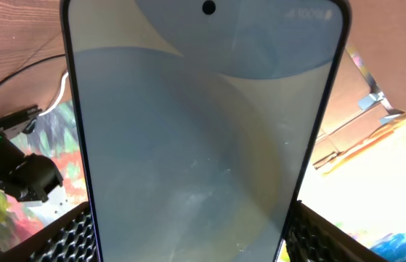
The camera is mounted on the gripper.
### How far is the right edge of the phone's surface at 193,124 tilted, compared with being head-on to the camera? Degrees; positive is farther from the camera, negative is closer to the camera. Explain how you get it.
Normal (right, down, forward): [0.05, 0.39, -0.92]
Result: 1

